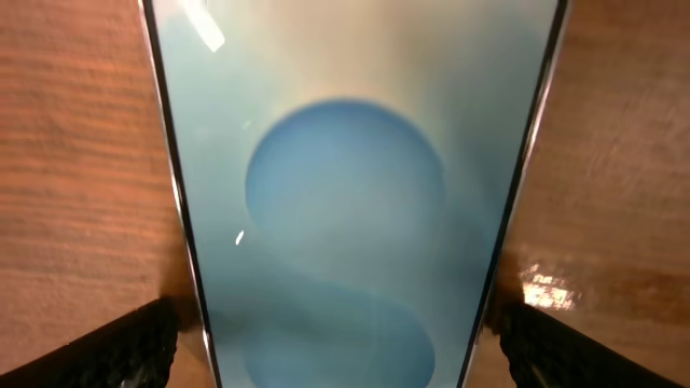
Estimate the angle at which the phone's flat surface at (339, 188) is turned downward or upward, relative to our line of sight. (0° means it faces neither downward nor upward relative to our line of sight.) Down by 23 degrees
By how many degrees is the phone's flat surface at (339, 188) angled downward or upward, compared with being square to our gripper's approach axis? Up by 2 degrees
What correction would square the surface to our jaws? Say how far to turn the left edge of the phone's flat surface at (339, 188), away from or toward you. 0 degrees
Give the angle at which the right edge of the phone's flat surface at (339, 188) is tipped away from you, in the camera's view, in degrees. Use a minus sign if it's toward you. -2
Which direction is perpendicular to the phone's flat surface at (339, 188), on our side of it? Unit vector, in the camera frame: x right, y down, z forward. (-0.01, 0.41, -0.91)
